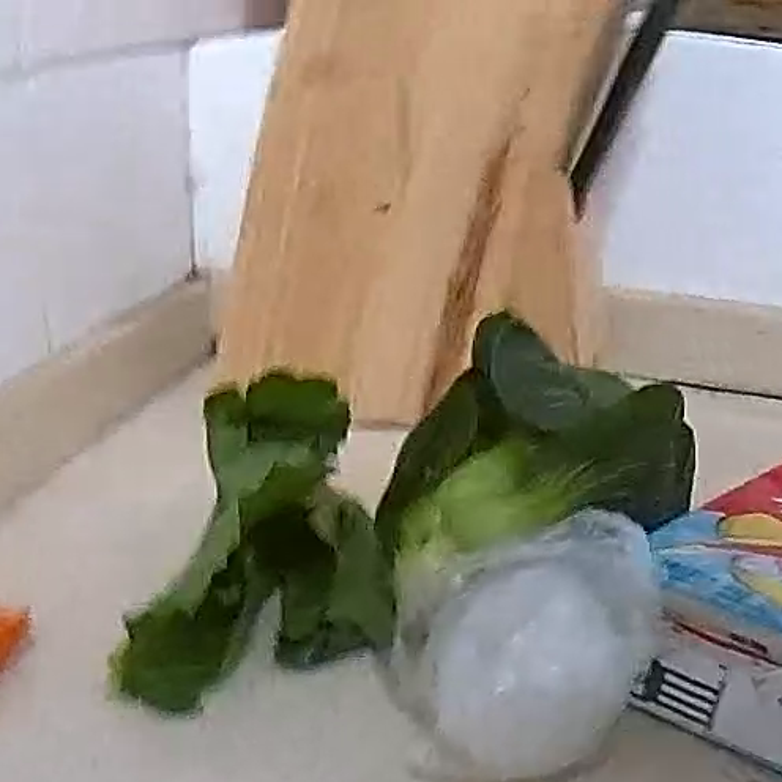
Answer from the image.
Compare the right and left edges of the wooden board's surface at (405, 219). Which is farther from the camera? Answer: Left.
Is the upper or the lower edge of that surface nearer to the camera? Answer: Upper.
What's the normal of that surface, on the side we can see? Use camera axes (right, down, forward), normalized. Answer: [-0.27, 0.32, -0.91]
